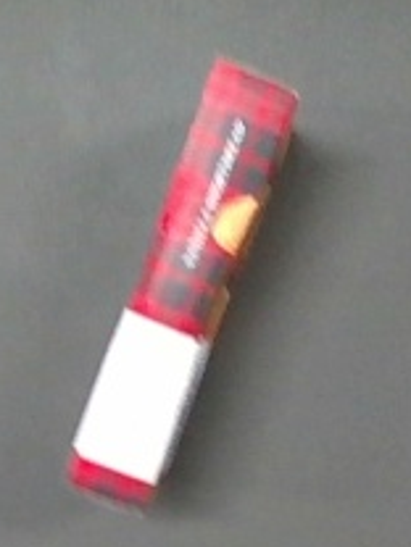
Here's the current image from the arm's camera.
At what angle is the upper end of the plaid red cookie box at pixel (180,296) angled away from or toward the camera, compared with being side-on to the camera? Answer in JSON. {"direction": "away", "degrees": 1}
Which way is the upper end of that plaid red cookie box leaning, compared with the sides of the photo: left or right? Right
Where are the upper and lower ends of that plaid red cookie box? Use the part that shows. (261,75) and (106,497)
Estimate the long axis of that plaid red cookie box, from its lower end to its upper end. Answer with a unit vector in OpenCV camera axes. (0.37, -0.93, 0.05)
